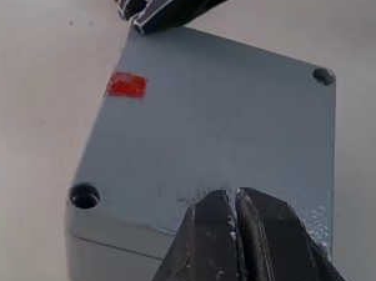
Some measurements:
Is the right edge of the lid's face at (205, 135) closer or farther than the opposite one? Farther
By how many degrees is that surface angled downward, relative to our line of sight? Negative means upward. -35
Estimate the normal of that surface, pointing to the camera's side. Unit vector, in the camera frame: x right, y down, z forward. x=0.22, y=-0.55, z=-0.81
